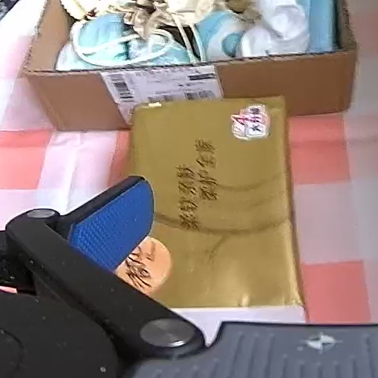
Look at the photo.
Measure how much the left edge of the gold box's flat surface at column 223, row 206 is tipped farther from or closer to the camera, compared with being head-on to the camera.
8 degrees farther from the camera.

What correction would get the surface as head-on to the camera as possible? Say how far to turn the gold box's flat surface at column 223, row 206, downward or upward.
Turn it 28 degrees downward.

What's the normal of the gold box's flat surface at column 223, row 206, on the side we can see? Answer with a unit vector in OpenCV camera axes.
x=-0.18, y=-0.49, z=-0.85

